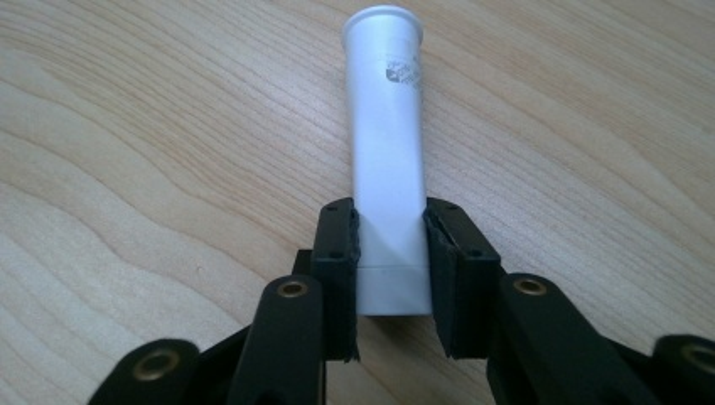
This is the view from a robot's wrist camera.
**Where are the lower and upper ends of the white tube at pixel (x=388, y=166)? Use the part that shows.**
(x=395, y=315) and (x=380, y=5)

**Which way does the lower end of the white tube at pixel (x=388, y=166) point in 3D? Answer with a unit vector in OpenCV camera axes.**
(0.03, 0.99, -0.16)

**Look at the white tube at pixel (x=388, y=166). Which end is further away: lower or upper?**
upper

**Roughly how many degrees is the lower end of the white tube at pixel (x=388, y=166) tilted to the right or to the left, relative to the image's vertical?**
right by 3°

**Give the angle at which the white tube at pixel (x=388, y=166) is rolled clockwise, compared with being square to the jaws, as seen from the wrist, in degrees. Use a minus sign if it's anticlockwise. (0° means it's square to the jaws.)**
-2

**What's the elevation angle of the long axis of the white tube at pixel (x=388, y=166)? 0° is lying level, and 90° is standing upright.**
9°

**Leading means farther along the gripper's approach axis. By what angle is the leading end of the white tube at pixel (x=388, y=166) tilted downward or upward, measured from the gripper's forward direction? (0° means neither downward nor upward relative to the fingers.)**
up by 64°

